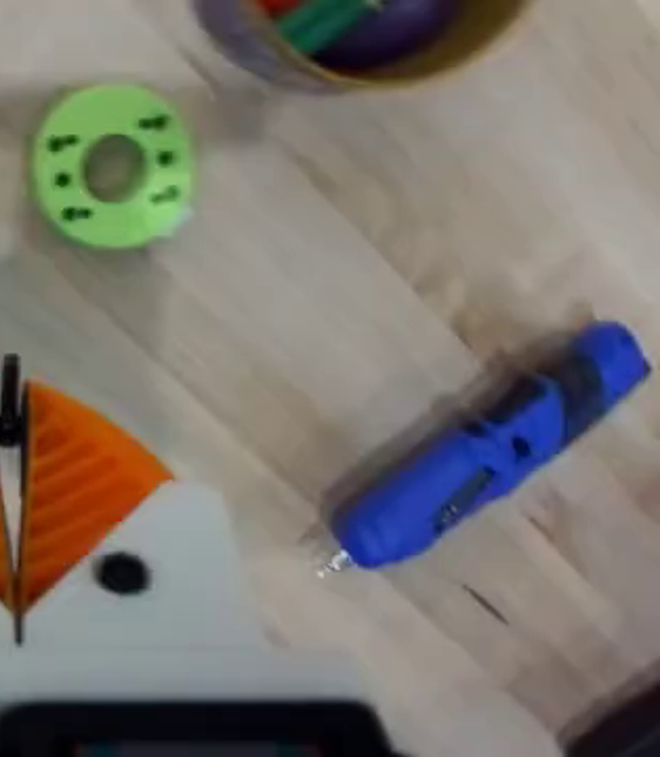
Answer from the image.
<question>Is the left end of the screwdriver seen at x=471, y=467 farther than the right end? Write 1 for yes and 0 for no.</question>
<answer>0</answer>
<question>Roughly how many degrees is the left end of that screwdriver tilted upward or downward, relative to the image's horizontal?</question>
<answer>36 degrees down</answer>
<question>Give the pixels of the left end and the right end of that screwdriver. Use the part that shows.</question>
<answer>x=323, y=574 and x=644, y=342</answer>
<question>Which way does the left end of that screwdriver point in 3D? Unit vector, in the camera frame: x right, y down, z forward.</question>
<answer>(-0.76, 0.63, -0.17)</answer>
